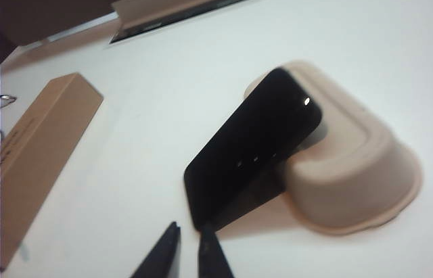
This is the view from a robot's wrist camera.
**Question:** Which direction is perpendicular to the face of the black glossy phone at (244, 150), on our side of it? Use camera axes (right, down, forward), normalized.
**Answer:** x=-0.76, y=-0.34, z=-0.55

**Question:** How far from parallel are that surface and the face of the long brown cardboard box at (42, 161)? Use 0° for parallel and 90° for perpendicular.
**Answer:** 66 deg

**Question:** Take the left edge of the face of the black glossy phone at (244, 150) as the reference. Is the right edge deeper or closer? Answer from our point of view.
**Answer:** closer

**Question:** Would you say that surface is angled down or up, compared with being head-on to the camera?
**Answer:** up

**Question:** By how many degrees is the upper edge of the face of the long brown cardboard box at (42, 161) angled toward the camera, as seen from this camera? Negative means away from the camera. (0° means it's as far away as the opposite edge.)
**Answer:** -4

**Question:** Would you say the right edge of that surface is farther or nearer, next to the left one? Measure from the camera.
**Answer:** farther

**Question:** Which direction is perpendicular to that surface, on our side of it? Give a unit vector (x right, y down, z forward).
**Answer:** x=0.89, y=-0.12, z=-0.44

